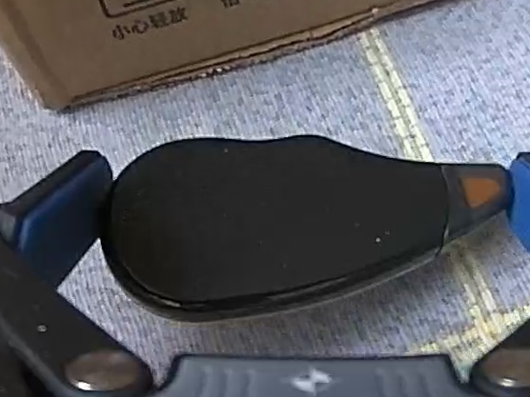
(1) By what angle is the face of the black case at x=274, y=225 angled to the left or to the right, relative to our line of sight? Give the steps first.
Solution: Normal (right, down, forward): [-0.07, -0.41, -0.91]
Result: to the left by 3 degrees
